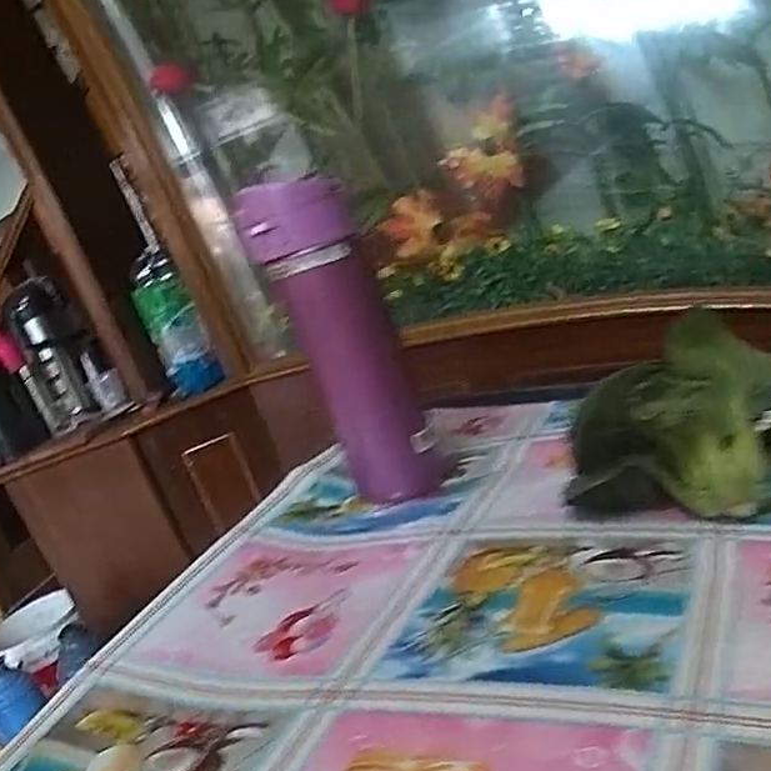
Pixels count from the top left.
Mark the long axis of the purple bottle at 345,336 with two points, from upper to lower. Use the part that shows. 272,178 and 410,499
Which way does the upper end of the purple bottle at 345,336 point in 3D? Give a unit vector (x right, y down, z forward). (-0.33, -0.92, -0.19)
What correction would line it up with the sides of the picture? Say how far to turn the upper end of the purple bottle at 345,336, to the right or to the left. Turn it right by 23°.
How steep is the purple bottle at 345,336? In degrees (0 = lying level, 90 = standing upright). 87°.
